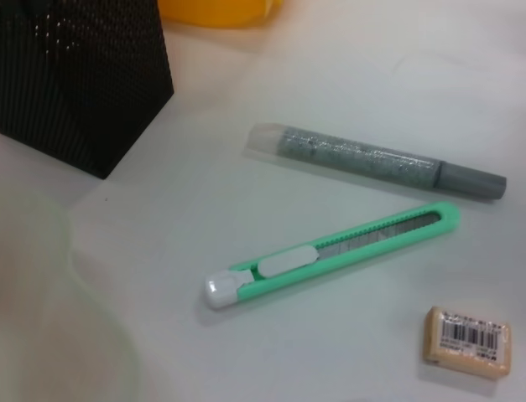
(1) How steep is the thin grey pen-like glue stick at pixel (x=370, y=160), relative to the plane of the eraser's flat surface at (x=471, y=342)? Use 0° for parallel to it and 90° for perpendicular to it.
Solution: 1°
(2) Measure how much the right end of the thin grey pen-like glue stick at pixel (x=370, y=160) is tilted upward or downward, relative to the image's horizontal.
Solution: 13° down
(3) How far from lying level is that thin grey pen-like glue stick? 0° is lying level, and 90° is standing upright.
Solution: 2°
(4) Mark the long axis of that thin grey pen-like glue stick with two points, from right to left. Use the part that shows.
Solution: (x=505, y=190) and (x=250, y=132)
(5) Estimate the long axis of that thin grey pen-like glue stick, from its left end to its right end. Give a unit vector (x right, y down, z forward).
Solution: x=0.95, y=0.25, z=-0.17
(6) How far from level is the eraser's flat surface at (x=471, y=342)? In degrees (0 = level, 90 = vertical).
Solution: 1°
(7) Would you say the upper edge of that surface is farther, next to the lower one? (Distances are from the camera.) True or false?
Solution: True
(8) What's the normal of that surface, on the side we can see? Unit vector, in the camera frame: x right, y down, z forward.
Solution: x=0.01, y=-0.53, z=-0.85
